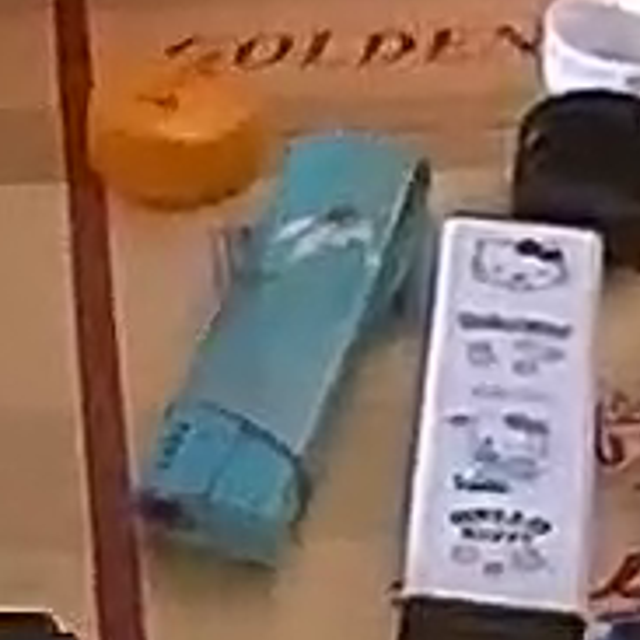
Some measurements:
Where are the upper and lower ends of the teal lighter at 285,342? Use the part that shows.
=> 381,132 and 190,552
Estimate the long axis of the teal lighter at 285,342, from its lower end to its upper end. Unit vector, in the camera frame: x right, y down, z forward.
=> x=0.30, y=-0.67, z=0.68
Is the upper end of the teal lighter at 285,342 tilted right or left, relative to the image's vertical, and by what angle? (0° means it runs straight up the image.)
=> Right by 24°
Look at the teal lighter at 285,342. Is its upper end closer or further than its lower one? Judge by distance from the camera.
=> Further
